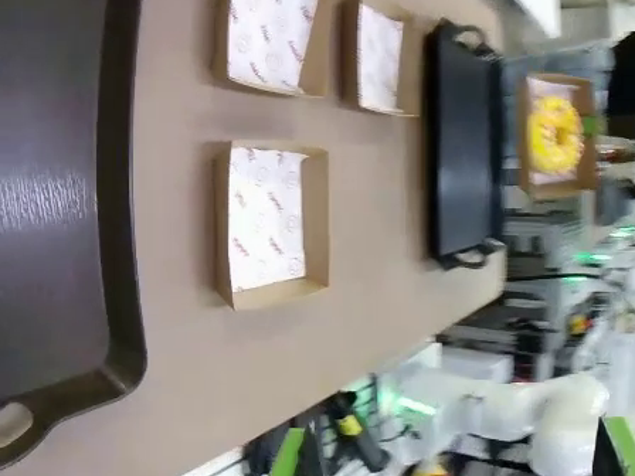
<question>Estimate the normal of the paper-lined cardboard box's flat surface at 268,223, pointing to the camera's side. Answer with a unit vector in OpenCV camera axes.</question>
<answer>x=0.78, y=0.05, z=-0.63</answer>
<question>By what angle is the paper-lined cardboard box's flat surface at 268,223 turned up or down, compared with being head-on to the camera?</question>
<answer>2 deg down</answer>
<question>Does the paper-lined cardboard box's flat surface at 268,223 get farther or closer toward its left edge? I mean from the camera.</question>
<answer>Closer</answer>
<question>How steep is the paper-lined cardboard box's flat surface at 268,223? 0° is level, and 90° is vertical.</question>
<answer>1 deg</answer>
